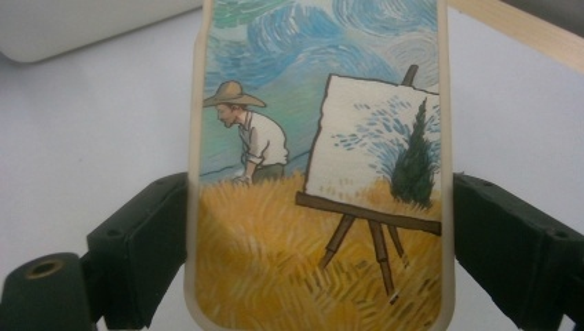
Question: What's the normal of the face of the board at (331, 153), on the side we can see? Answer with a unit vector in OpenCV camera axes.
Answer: (0.01, -0.10, -0.99)

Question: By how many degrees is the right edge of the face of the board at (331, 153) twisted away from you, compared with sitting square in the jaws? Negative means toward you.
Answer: 0

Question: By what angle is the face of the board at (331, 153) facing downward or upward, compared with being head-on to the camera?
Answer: up by 8°

